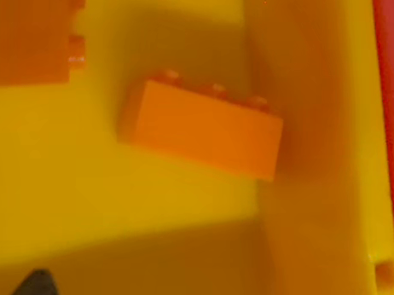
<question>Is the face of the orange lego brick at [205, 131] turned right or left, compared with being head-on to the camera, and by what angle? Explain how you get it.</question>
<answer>Normal (right, down, forward): [0.23, 0.10, -0.97]
Result: Right by 14 degrees.</answer>
